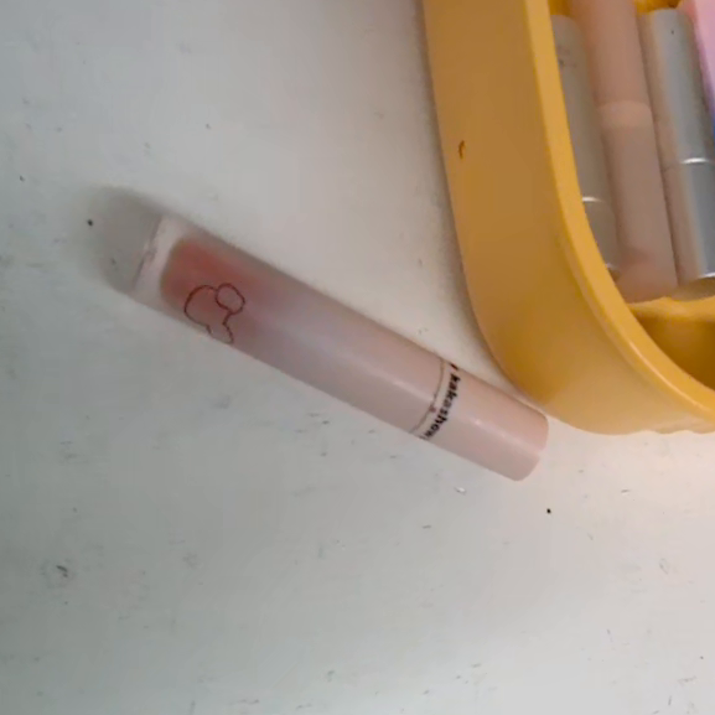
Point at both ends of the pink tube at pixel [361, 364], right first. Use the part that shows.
[541, 456] and [144, 254]
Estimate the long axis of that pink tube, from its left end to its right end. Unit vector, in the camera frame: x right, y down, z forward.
(0.89, 0.41, 0.22)
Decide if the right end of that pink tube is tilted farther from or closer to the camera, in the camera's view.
farther
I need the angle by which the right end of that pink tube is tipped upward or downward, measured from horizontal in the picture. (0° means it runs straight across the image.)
down by 27 degrees
